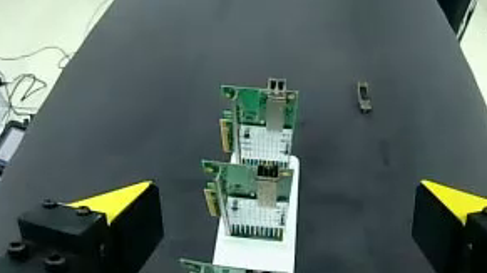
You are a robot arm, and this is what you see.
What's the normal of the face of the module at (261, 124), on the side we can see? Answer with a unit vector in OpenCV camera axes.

(-0.20, 0.78, -0.60)

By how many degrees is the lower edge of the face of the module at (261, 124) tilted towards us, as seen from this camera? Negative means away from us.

-50

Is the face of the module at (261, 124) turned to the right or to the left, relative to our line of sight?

to the left

